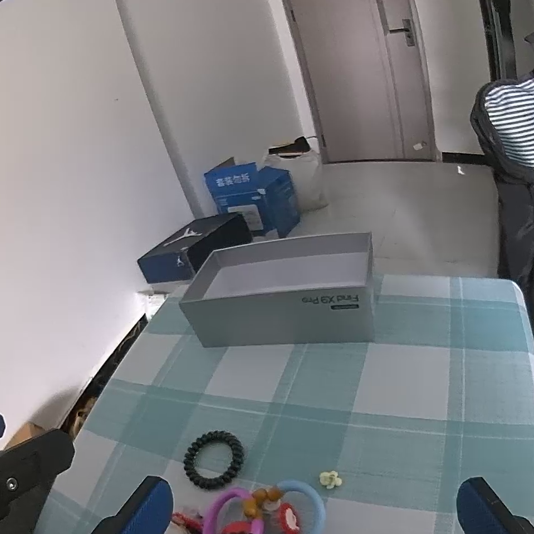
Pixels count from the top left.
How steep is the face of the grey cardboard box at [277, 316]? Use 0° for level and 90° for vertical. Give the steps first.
Normal (right, down, forward): [-0.26, 0.55, -0.80]
Up: [-0.29, -0.83, -0.47]
Result: 90 degrees
